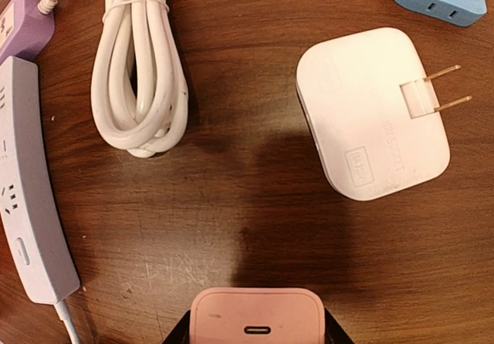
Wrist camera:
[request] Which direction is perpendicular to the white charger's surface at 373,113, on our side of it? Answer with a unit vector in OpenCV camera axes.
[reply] [-0.21, 0.06, -0.98]
